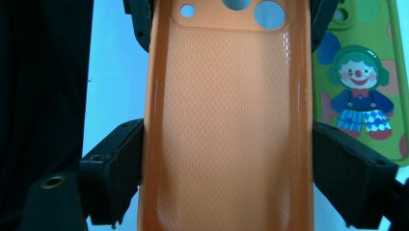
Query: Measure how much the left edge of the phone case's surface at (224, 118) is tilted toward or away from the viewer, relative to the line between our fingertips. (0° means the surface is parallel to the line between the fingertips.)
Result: Toward the viewer by 1 degree
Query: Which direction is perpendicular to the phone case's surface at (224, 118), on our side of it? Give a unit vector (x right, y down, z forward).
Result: (0.03, -0.15, -0.99)
